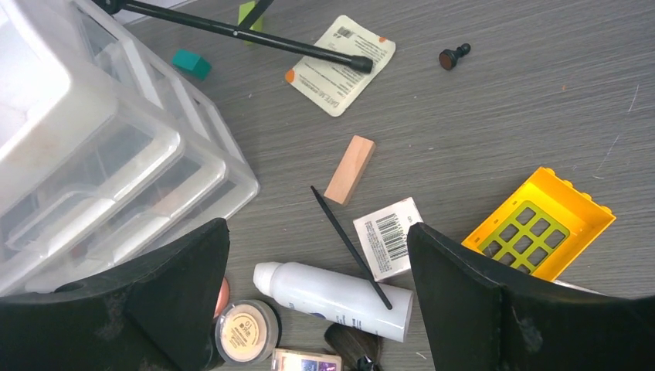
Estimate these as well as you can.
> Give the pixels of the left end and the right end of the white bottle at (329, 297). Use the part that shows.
(254, 270) and (408, 325)
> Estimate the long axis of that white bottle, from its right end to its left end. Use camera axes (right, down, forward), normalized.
(-0.90, -0.18, 0.40)
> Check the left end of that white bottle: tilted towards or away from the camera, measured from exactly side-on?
away
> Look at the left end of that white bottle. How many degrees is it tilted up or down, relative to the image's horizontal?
up by 19°
